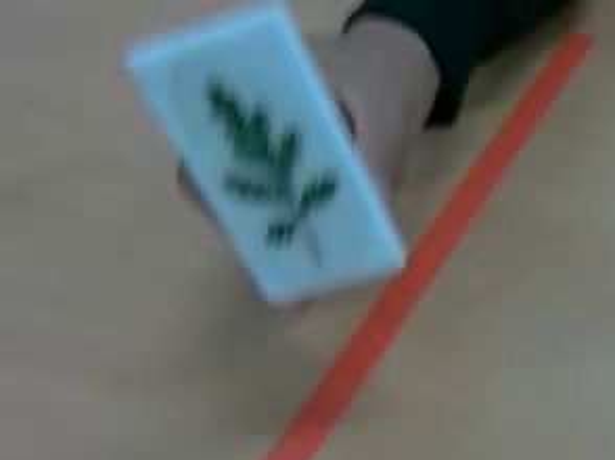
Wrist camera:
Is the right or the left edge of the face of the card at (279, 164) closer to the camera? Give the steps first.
Normal (right, down, forward): [-0.25, 0.37, -0.89]
Result: right
